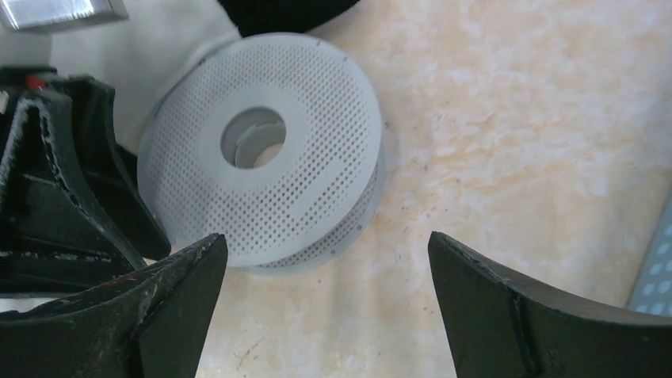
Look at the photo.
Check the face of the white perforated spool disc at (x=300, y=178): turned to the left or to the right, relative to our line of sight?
To the left

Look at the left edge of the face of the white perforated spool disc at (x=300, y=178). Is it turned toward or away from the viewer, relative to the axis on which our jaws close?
Away from the viewer

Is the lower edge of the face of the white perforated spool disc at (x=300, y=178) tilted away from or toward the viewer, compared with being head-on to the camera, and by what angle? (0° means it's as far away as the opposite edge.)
Toward the viewer by 22 deg

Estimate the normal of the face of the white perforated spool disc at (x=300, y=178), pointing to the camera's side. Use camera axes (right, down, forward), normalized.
(-0.20, -0.33, -0.92)

